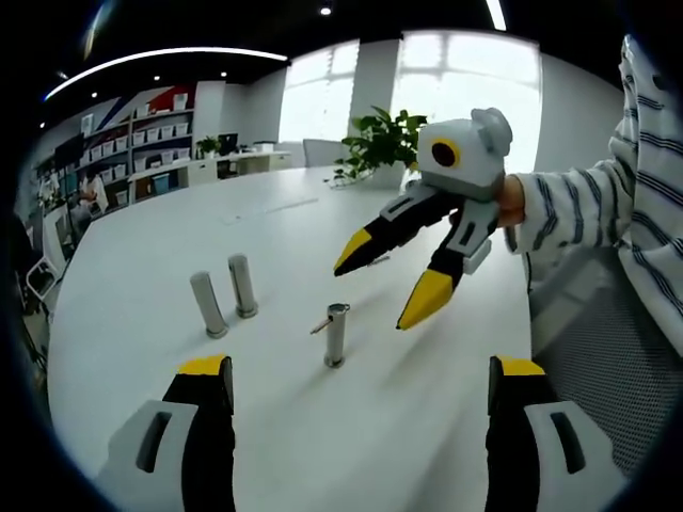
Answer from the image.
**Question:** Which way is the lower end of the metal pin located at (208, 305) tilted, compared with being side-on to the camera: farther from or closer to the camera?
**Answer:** farther from the camera

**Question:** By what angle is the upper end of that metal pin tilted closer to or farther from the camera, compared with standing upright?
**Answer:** farther from the camera by 1°

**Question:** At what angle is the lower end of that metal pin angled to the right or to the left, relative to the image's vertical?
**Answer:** to the right by 19°

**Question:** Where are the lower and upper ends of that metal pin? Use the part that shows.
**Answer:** (220, 337) and (197, 272)

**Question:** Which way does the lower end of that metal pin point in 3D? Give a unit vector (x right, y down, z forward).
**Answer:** [-0.06, 0.88, 0.46]

